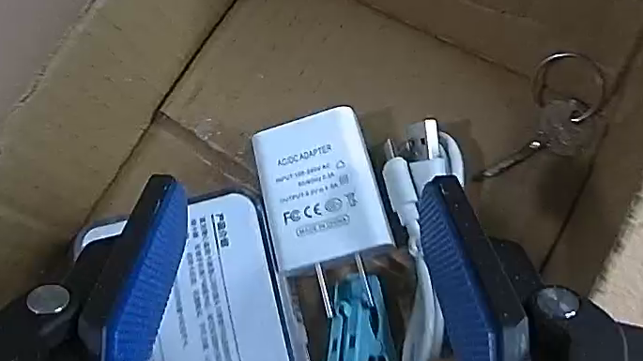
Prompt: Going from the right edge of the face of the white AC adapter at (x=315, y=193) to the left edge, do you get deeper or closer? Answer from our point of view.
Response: Deeper

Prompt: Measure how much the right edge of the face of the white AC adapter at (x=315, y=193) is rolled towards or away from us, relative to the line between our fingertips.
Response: 15 deg towards

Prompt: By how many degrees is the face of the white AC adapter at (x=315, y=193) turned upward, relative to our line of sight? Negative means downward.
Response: 13

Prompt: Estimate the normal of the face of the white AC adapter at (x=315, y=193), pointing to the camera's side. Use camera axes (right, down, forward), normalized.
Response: (-0.22, -0.23, -0.95)

